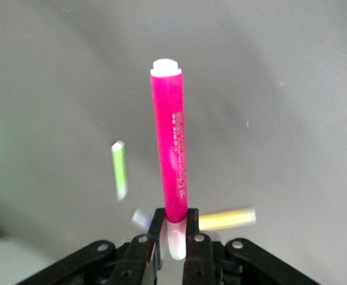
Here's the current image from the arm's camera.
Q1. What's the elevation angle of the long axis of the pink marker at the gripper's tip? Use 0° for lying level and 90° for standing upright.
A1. 10 degrees

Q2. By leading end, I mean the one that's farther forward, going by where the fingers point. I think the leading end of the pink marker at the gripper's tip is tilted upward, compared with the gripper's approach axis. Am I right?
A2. Nope

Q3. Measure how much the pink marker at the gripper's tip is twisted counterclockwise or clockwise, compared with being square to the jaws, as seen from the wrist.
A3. 1 degree CCW

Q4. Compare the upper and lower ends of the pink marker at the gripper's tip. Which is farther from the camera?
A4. Lower

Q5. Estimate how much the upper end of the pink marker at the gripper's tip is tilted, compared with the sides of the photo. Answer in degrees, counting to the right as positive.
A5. -5

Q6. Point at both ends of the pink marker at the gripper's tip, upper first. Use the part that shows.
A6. column 164, row 58 and column 180, row 259

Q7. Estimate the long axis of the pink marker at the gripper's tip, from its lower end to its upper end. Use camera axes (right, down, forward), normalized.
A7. [-0.07, -0.89, -0.45]

